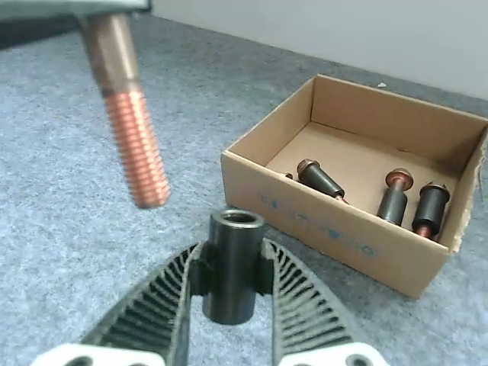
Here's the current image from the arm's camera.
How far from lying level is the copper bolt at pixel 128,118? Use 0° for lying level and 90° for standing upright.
62°
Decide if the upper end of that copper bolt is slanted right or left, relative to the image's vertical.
left
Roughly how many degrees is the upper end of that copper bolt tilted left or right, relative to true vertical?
right by 2°
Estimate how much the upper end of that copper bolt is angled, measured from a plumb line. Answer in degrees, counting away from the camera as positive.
28
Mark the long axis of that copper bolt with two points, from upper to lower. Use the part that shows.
100,15 and 154,207
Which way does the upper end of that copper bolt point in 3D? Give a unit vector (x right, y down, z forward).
x=-0.19, y=-0.95, z=-0.27
